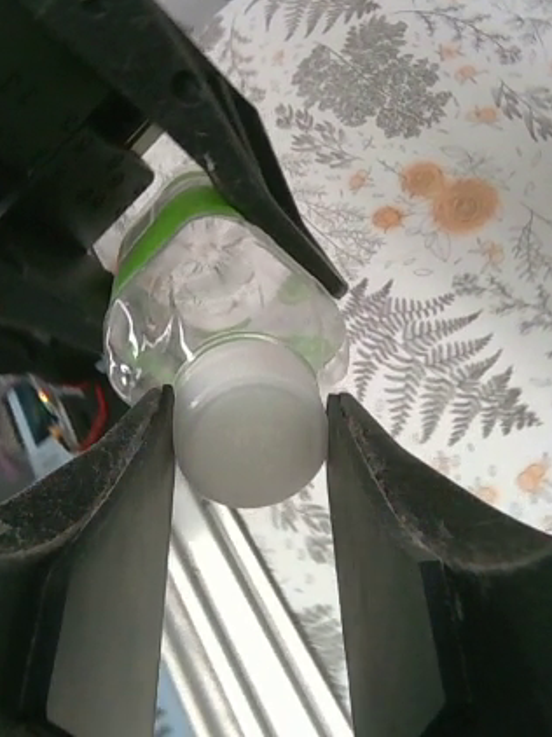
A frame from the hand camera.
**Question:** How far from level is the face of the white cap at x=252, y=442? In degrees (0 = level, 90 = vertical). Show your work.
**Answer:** Normal (right, down, forward): (0.17, 0.41, -0.90)
Up: (-0.41, -0.34, -0.85)
Result: 56°

